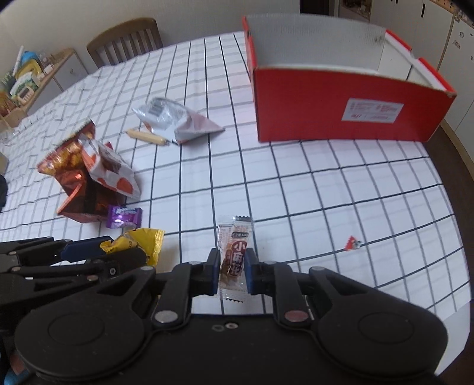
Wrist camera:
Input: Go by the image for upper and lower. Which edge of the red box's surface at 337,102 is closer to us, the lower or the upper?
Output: The upper edge.
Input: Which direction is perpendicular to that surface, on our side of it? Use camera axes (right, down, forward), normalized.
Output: (0.01, 0.90, -0.43)
